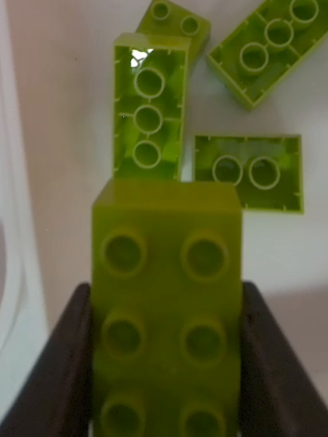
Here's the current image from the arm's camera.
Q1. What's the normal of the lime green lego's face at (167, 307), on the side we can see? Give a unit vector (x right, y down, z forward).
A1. [-0.02, 0.19, -0.98]

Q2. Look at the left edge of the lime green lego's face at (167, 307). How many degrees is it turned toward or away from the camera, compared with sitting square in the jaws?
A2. Away from the camera by 3 degrees

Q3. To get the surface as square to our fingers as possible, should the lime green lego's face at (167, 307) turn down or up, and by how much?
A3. Turn it down by 34 degrees

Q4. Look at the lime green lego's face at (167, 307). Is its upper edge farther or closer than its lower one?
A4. Closer

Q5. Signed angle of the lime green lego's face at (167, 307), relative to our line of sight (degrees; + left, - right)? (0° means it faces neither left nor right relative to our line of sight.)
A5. 1

